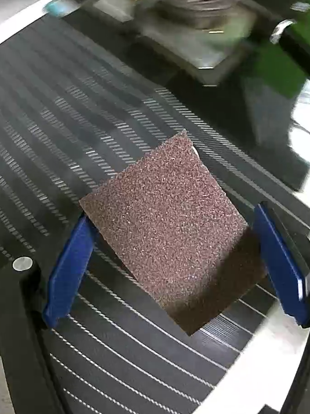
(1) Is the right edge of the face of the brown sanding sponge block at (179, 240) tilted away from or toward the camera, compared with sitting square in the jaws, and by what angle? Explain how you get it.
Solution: Normal (right, down, forward): [0.09, 0.10, -0.99]
Line between the fingertips: [1.00, 0.01, -0.06]
Result: away from the camera by 8 degrees
